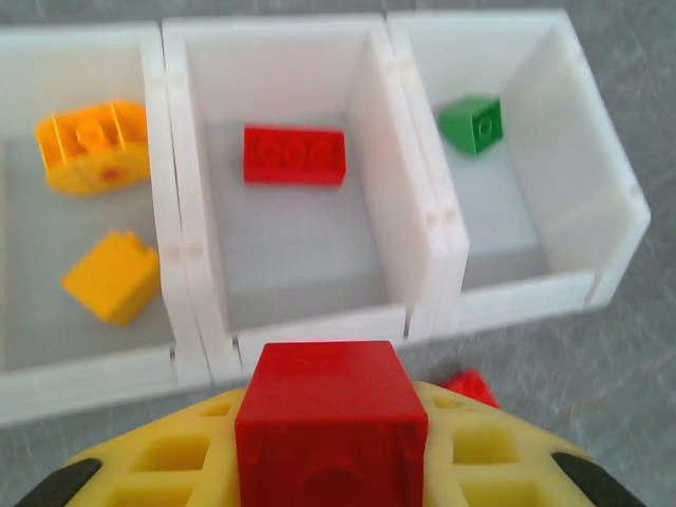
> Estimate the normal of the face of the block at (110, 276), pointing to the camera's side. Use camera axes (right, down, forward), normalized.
[0.15, -0.28, -0.95]
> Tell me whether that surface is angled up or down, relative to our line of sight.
Up
